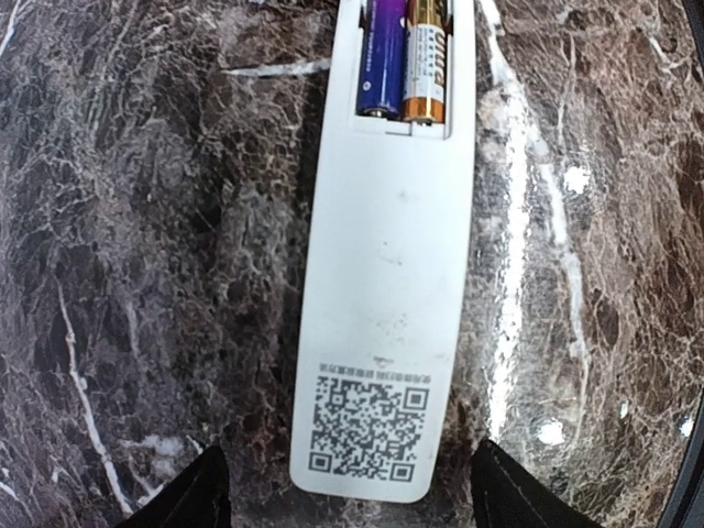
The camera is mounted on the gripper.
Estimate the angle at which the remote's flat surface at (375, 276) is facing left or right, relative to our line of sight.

1° left

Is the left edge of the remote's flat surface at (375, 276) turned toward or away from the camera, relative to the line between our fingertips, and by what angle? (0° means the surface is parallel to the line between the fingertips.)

6° away from the camera

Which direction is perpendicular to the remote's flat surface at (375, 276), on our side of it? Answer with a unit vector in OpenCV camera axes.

(-0.09, -0.02, -1.00)

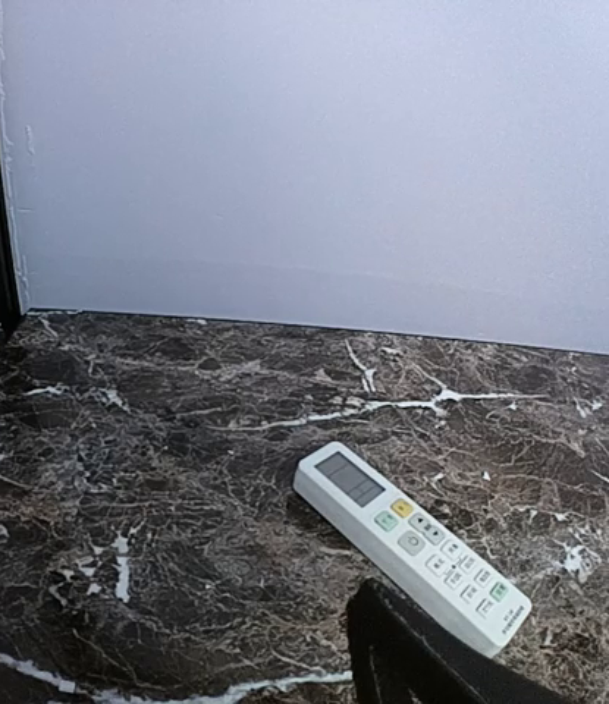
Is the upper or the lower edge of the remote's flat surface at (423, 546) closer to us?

the lower edge

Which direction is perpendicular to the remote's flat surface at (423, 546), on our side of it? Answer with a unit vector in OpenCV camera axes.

(0.13, -0.83, -0.55)

